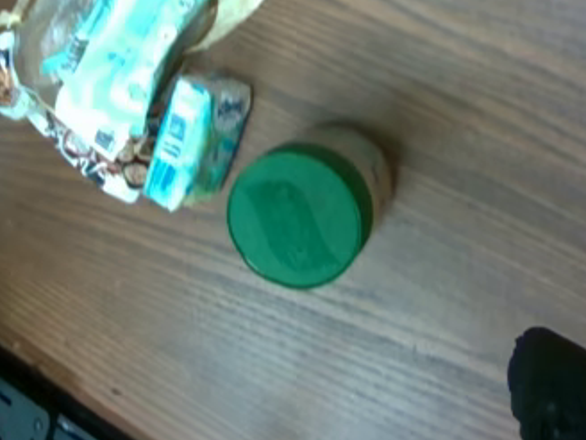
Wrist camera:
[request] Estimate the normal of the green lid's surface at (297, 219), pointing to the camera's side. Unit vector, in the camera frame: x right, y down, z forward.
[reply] x=-0.30, y=0.25, z=-0.92
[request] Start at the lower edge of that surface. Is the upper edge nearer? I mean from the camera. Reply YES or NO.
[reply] YES
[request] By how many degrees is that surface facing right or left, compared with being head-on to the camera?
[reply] Left by 17 degrees
